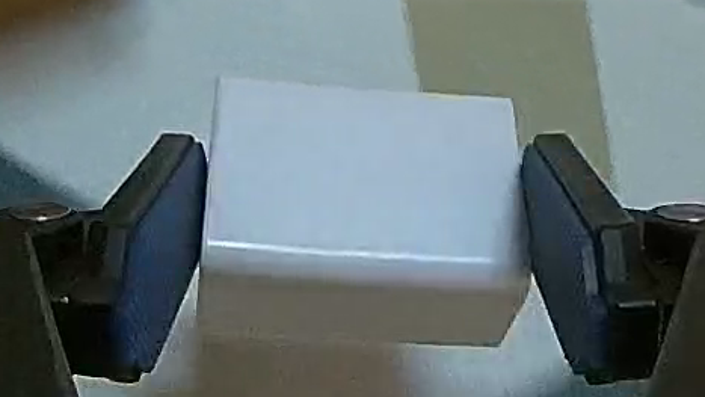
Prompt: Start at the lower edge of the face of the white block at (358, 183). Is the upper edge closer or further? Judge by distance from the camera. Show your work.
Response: Normal (right, down, forward): [0.07, -0.56, -0.83]
Result: further

